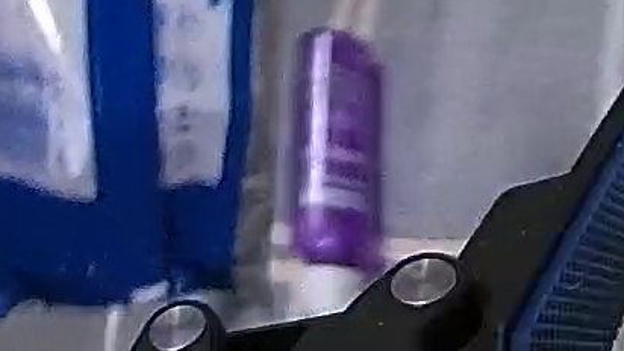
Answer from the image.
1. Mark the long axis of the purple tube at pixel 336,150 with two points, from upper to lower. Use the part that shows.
344,30 and 336,271
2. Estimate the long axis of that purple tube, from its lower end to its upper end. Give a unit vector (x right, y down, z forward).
(0.08, -0.96, 0.26)
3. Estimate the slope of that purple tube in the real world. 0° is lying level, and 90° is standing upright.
1°
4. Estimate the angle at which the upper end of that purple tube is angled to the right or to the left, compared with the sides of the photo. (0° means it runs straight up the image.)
2° right
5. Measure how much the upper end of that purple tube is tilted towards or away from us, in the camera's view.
17° away
